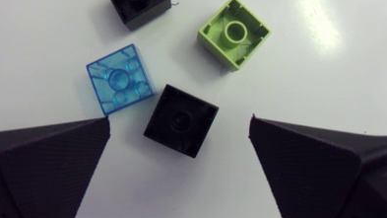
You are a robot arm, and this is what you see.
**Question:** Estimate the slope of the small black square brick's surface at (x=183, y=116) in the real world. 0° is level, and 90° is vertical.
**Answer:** 6°

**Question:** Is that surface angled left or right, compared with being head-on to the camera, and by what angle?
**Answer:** right by 1°

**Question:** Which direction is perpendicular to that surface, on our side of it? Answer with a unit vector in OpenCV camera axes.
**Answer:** [0.06, -0.02, -1.00]

